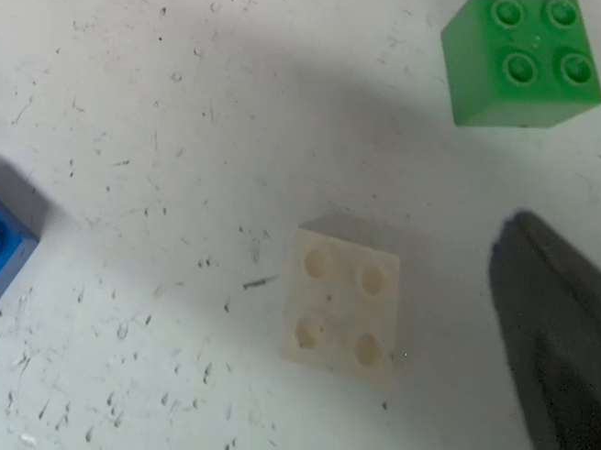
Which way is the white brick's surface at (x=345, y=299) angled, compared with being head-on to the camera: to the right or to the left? Right.
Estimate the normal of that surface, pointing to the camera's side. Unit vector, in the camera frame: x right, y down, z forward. (0.10, -0.09, -0.99)
